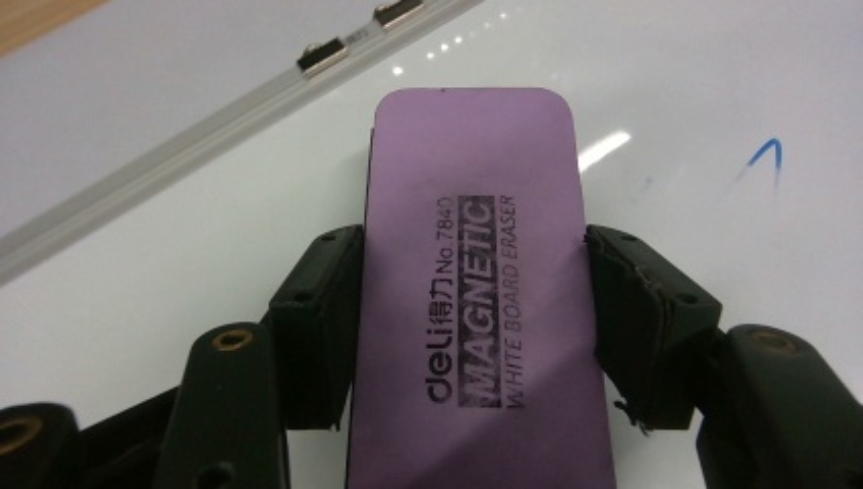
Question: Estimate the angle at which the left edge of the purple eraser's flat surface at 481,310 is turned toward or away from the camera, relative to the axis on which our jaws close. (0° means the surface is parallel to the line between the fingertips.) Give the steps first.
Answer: Normal (right, down, forward): (-0.02, -0.38, -0.93)
Line between the fingertips: (1.00, 0.00, 0.00)
Result: 1° away

